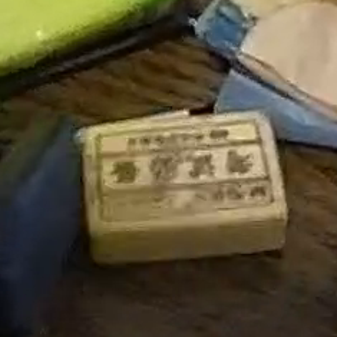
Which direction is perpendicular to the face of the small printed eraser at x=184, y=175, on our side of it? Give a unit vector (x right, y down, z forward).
x=-0.05, y=-0.52, z=-0.86
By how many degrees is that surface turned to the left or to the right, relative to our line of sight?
To the left by 3 deg
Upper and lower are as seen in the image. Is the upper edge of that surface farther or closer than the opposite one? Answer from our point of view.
Farther
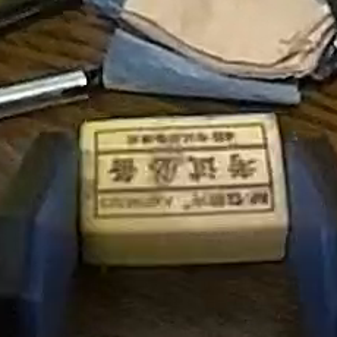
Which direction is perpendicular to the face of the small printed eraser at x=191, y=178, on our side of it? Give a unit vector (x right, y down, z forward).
x=-0.02, y=-0.28, z=-0.96
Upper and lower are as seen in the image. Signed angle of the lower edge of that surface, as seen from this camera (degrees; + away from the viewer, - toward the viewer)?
-16
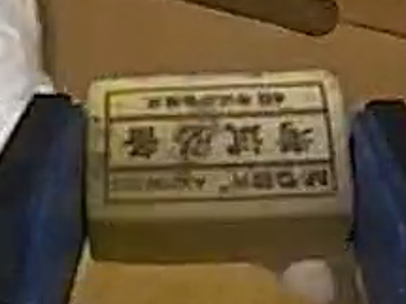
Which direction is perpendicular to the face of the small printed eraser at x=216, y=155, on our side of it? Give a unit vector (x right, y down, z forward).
x=-0.01, y=-0.64, z=-0.77
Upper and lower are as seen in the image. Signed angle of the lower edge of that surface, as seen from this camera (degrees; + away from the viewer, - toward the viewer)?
-40
